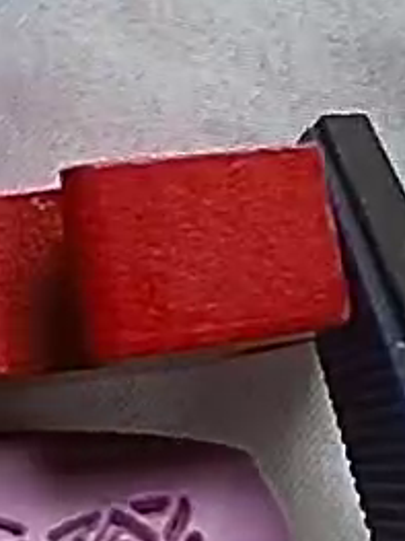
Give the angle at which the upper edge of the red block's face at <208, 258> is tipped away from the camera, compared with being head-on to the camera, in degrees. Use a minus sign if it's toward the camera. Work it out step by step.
Normal (right, down, forward): (0.18, -0.12, -0.98)
Result: 8

